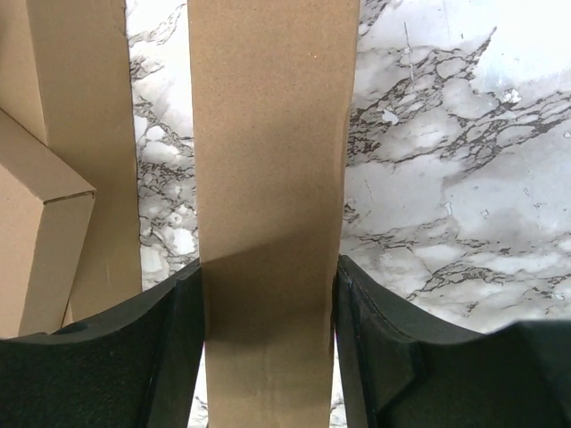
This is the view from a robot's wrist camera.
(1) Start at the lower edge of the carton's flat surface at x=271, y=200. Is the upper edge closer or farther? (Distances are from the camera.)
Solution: closer
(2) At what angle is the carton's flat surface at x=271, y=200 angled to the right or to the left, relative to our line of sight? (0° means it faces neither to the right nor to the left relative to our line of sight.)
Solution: left by 7°
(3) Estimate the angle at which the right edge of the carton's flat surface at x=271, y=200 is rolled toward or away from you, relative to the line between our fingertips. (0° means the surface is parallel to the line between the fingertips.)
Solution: toward by 5°
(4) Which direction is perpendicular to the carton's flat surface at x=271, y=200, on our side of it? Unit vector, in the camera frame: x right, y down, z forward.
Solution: x=-0.08, y=0.23, z=-0.97
